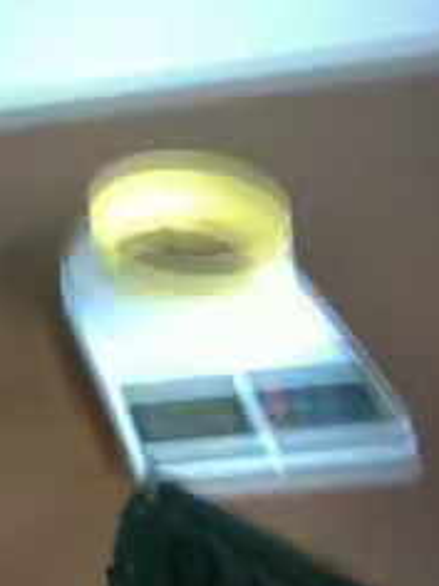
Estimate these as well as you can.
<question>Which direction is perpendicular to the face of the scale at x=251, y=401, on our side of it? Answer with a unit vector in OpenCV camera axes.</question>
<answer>[0.21, -0.67, -0.71]</answer>
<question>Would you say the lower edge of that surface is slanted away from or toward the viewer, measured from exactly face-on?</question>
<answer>toward the viewer</answer>
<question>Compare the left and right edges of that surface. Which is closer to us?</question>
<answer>the left edge</answer>
